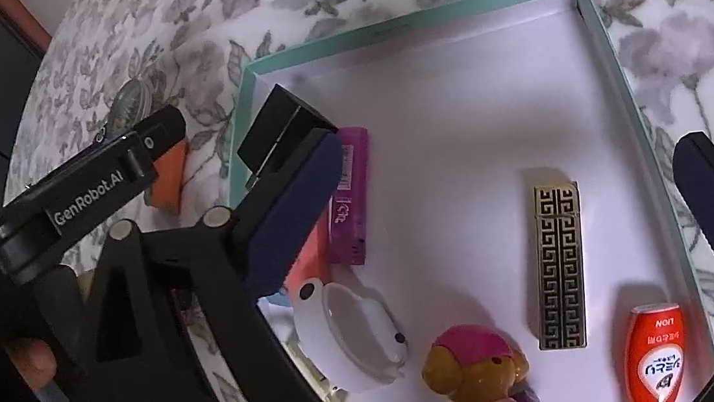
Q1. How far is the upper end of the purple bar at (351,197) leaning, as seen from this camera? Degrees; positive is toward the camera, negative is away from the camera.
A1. -9

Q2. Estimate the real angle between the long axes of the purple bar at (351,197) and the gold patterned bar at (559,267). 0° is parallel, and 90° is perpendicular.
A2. 2 degrees.

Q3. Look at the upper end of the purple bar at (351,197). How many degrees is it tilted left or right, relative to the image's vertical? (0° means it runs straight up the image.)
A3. 7 degrees right.

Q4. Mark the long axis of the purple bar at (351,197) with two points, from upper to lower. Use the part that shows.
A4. (360,127) and (344,266)

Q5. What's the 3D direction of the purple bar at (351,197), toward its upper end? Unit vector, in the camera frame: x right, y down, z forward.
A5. [0.14, -0.98, 0.15]

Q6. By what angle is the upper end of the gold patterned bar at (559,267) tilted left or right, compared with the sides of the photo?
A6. 4 degrees left.

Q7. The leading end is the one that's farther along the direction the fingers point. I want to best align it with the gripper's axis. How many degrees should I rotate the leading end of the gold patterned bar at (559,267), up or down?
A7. Turn it 39 degrees down.

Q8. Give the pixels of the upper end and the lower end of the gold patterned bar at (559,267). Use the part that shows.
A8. (553,184) and (564,349)

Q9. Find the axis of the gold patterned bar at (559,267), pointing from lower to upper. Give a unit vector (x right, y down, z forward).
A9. [0.11, -0.98, 0.15]

